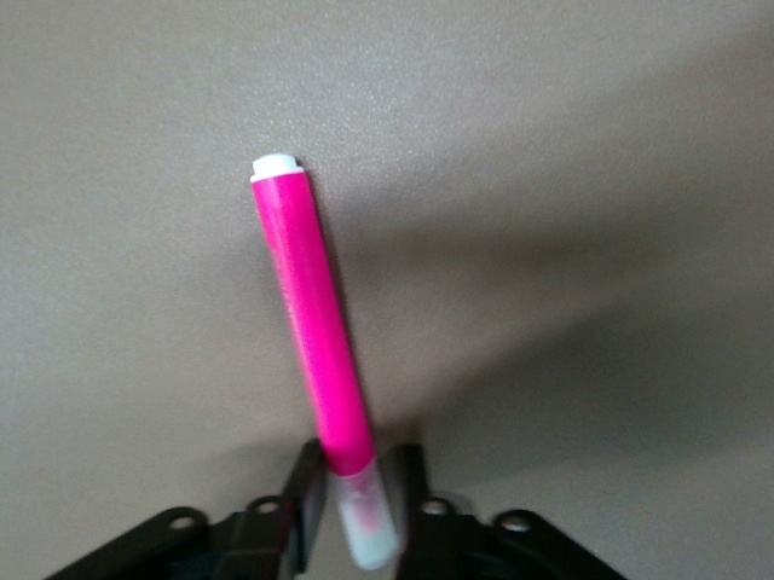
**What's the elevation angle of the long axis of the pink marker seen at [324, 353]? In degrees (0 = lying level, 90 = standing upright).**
0°

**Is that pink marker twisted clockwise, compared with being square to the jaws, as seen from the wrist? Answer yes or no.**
No

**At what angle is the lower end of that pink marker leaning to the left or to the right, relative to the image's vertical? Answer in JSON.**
{"direction": "right", "degrees": 15}

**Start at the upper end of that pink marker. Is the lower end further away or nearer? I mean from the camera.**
Further away

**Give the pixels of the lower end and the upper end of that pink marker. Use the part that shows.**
[379, 566] and [273, 154]

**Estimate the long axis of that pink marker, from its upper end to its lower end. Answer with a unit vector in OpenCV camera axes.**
(0.20, 0.95, 0.24)

